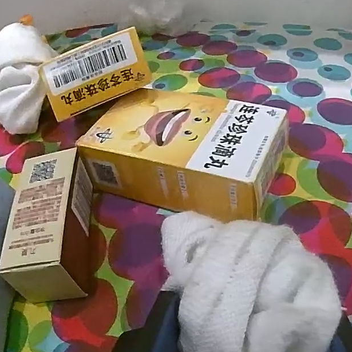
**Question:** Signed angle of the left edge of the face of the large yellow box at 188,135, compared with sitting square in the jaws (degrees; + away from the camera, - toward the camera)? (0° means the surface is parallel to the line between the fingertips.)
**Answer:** 1

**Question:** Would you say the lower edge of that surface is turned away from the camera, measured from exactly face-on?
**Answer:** No

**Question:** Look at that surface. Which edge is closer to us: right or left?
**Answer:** Right

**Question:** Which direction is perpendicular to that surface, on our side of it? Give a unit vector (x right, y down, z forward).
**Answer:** x=-0.16, y=-0.70, z=-0.69

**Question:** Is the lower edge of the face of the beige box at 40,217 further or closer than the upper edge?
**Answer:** Closer

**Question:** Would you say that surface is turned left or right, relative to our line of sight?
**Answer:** Left

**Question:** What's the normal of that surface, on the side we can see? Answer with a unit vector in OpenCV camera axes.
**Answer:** x=-0.15, y=-0.69, z=-0.71

